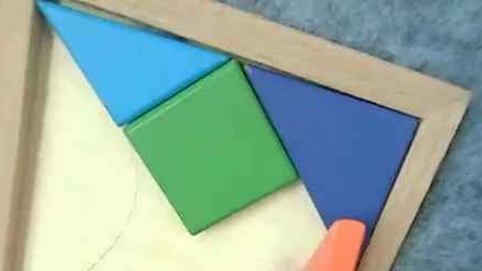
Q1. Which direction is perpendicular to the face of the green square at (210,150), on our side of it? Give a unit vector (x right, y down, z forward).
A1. [-0.04, 0.25, -0.97]

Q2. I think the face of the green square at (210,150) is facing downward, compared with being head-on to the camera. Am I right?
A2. yes

